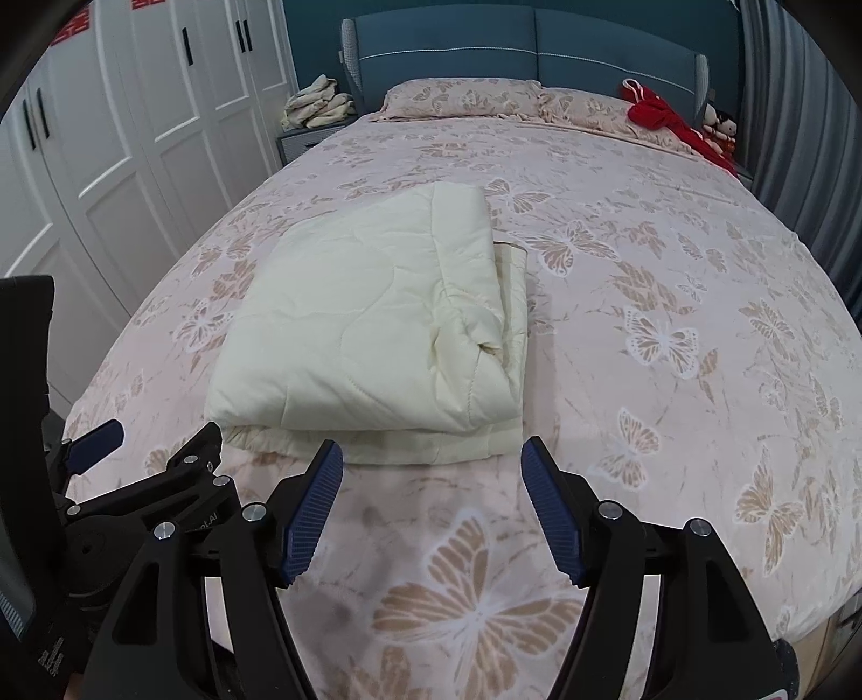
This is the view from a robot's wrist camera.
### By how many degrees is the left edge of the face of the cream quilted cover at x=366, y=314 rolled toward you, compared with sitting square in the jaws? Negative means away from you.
-5

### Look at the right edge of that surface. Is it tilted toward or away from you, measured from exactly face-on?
toward

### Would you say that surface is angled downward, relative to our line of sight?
nope

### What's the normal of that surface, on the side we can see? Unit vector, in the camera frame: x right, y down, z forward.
x=-0.09, y=-0.57, z=-0.82

